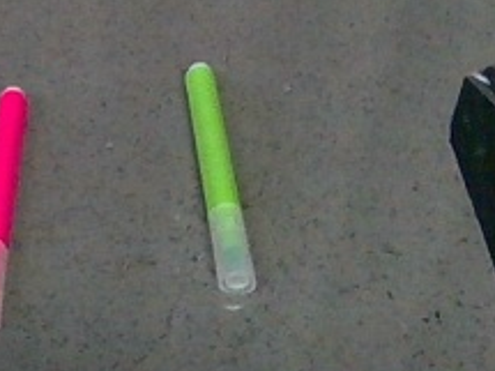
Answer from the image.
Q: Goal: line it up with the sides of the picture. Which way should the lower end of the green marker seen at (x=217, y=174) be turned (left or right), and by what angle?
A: turn it 10 degrees left
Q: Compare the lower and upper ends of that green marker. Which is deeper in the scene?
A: upper
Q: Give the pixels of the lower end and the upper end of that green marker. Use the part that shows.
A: (x=240, y=294) and (x=197, y=63)
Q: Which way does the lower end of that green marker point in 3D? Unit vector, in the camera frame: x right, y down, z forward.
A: x=0.14, y=0.75, z=-0.65
